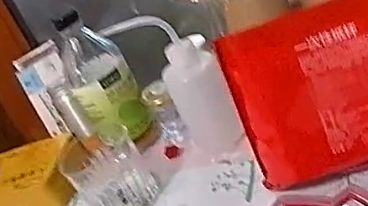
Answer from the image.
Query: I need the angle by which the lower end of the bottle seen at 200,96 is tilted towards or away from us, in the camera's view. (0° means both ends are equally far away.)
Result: Away from us by 21 degrees.
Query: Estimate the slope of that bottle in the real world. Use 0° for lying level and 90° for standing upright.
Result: 82 degrees.
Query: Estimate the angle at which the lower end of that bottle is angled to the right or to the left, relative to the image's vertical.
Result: To the right by 24 degrees.
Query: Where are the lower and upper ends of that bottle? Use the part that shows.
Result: 225,152 and 176,40
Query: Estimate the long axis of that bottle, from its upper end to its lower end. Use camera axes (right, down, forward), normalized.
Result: [0.39, 0.85, 0.35]
